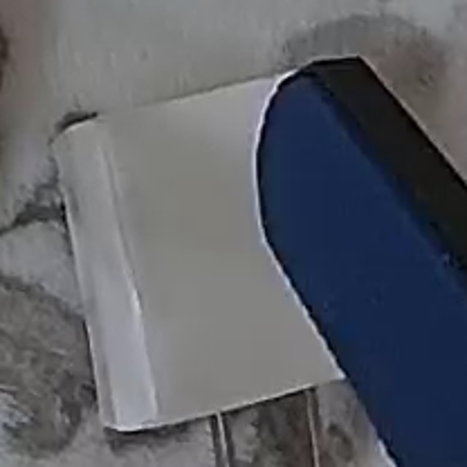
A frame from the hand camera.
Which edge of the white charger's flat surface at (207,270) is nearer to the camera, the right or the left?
The left edge.
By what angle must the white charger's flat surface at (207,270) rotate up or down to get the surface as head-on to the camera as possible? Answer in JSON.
{"turn": "down", "degrees": 2}
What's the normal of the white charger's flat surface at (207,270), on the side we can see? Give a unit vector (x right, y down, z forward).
x=0.29, y=-0.06, z=-0.95
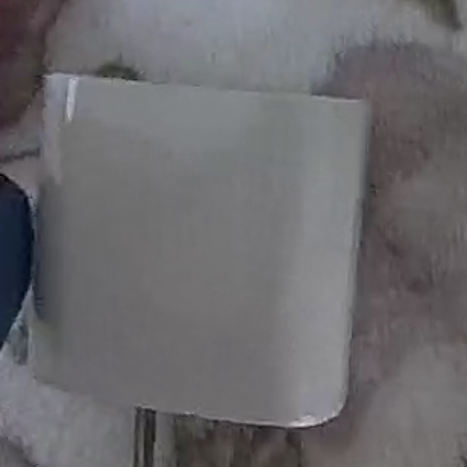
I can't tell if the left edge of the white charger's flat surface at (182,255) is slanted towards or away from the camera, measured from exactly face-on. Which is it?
Away.
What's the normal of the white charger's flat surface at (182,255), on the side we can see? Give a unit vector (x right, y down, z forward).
x=-0.16, y=0.12, z=-0.98
